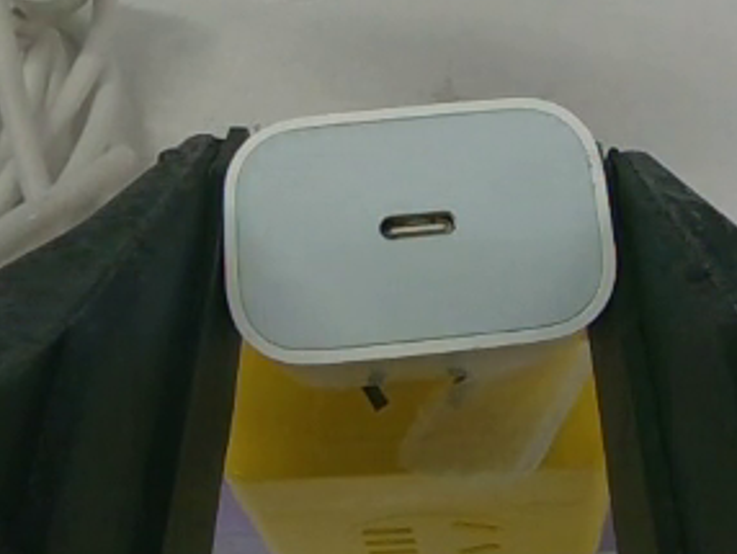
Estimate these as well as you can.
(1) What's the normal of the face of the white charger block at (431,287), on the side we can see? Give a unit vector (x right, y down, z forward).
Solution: x=-0.04, y=-0.16, z=-0.99
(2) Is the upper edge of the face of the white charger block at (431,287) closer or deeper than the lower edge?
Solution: deeper
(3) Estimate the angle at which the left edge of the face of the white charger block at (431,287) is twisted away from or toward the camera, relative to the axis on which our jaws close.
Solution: 1° toward the camera
